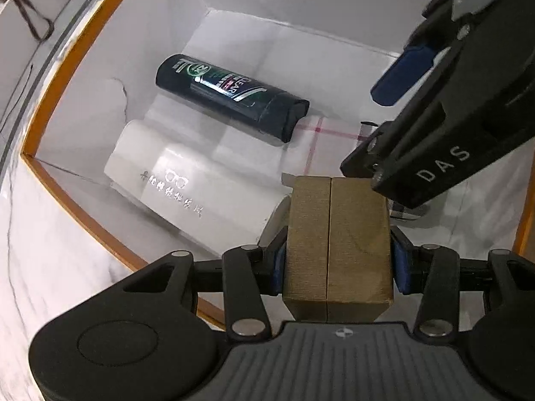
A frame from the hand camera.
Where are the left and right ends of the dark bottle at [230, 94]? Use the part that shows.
[159, 65] and [302, 123]

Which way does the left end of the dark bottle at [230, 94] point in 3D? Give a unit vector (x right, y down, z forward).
(-0.86, -0.42, 0.27)

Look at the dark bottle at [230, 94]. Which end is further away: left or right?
the left end

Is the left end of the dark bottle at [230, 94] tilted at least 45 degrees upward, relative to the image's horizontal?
no

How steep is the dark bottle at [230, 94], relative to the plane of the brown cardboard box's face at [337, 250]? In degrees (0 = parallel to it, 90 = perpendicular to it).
7 degrees

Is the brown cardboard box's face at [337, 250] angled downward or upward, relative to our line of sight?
upward

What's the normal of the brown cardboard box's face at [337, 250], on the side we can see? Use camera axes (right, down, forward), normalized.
(-0.19, -0.45, -0.87)

